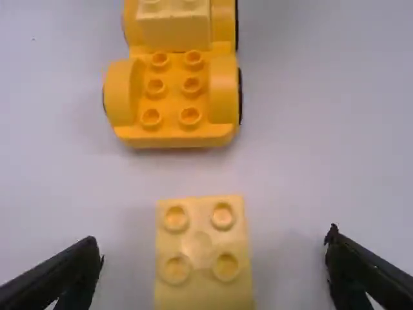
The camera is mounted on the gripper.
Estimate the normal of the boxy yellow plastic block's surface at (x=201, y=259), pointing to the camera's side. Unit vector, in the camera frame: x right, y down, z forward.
x=-0.02, y=-0.41, z=-0.91
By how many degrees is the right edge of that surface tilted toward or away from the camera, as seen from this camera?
Toward the camera by 2°.
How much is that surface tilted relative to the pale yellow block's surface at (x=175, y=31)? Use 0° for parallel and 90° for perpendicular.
86°.
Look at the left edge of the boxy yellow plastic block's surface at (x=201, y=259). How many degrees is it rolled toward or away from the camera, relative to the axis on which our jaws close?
0°.
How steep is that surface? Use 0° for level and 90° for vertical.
3°.
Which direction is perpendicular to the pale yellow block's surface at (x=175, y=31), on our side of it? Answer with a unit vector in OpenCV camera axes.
x=-0.04, y=0.88, z=-0.47
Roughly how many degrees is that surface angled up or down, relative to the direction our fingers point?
Down by 36°.
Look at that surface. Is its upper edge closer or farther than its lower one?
Closer.
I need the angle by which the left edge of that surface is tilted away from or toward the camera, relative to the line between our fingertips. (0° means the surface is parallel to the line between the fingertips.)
Away from the camera by 2°.
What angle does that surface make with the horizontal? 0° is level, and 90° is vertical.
87°.
